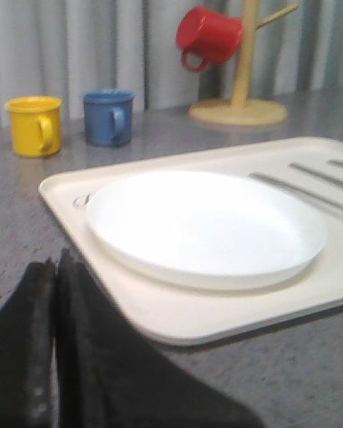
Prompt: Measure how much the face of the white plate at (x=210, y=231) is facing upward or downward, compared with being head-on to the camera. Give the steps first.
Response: Normal (right, down, forward): (0.03, -0.89, -0.46)
Result: up by 60 degrees

